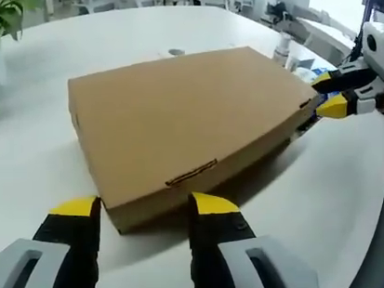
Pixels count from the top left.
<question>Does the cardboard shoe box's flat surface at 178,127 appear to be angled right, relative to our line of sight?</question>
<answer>yes</answer>
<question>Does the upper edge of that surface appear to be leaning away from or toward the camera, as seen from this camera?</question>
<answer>away</answer>
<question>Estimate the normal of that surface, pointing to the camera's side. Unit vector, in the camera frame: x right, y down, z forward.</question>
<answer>[0.17, -0.63, -0.76]</answer>
